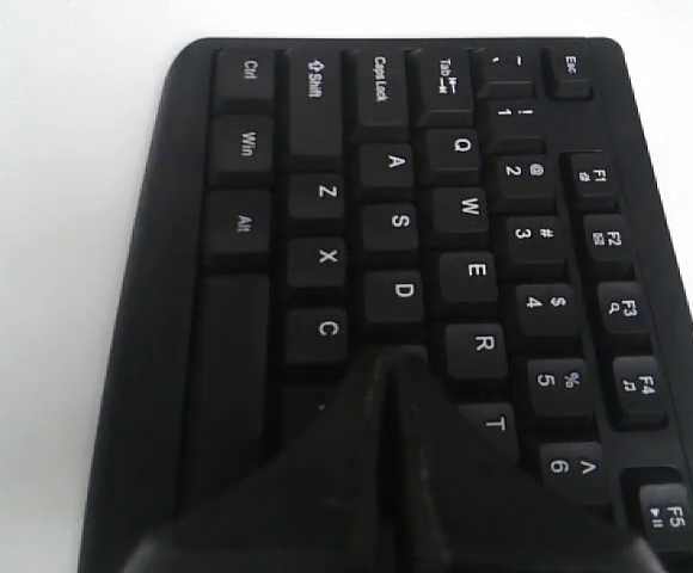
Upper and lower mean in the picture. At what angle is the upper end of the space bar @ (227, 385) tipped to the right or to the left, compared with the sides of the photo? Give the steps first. Ends: upper (236, 273); lower (216, 509)
Result: right by 5 degrees
